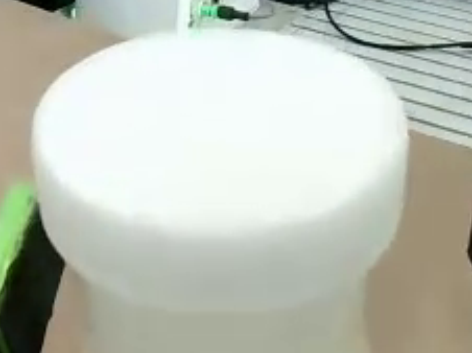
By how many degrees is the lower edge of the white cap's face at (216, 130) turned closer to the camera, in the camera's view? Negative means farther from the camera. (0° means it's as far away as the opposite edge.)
55

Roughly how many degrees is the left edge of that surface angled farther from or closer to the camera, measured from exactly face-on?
1 degree closer

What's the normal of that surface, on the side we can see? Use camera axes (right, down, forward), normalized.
(0.02, -0.79, -0.62)

